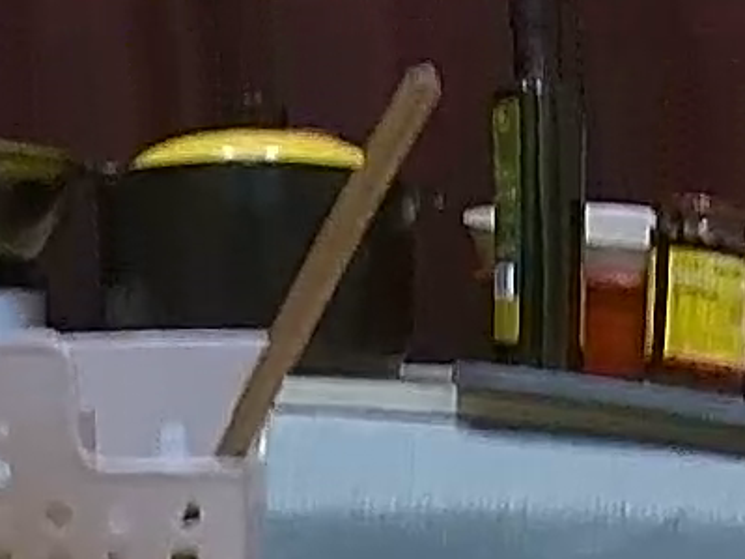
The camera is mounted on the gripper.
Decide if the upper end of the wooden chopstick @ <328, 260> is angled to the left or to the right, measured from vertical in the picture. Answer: to the right
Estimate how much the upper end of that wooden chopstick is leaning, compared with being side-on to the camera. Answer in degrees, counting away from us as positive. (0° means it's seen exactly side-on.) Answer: -19
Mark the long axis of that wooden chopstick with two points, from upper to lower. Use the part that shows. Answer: <433, 66> and <225, 459>
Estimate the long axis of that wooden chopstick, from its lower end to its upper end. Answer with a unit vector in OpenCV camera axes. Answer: x=0.45, y=-0.84, z=-0.31
